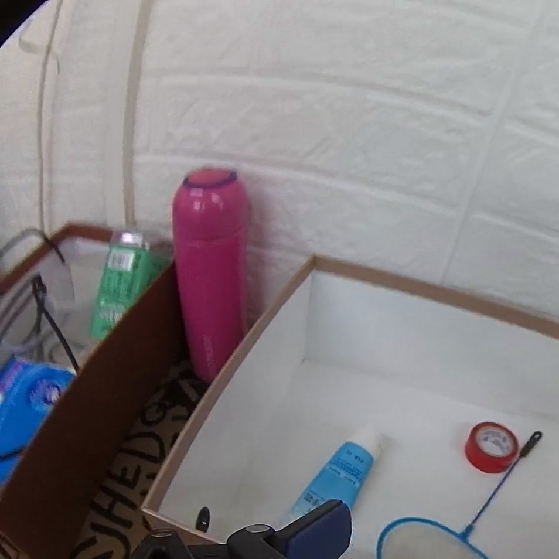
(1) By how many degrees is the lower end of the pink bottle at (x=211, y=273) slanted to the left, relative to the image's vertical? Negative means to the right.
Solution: -1
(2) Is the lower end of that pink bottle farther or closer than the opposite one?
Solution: farther
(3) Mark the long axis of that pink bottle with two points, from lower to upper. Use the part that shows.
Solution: (x=219, y=379) and (x=214, y=167)
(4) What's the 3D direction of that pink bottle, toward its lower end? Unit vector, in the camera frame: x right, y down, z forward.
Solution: x=-0.03, y=0.87, z=0.49
